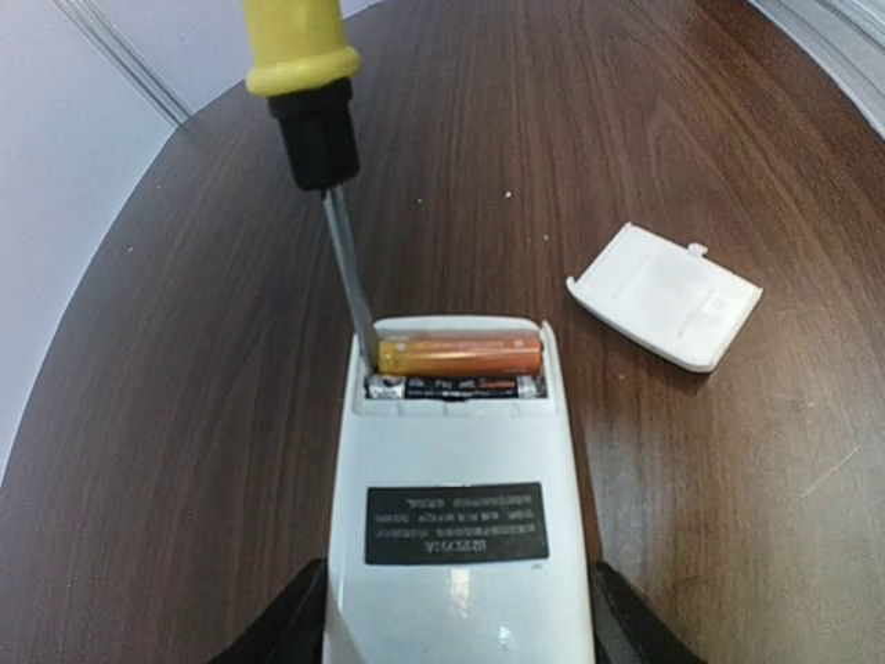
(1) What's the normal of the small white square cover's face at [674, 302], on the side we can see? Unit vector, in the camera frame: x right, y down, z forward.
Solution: x=-0.39, y=-0.52, z=-0.76
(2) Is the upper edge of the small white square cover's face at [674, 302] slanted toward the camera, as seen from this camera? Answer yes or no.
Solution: No
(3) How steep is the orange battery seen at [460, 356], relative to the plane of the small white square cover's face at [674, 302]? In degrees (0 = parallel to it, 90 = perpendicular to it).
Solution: 20 degrees
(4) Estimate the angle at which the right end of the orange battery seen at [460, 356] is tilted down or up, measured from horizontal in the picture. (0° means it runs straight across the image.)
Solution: Up by 2 degrees
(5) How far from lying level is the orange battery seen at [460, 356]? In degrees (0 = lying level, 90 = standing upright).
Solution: 23 degrees
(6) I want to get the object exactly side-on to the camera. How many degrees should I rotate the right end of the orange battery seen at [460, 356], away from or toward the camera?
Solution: 0 degrees
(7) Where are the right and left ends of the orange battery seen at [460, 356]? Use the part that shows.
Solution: [541, 353] and [379, 358]
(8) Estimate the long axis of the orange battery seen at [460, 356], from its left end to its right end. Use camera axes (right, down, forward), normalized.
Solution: x=1.00, y=-0.03, z=-0.04
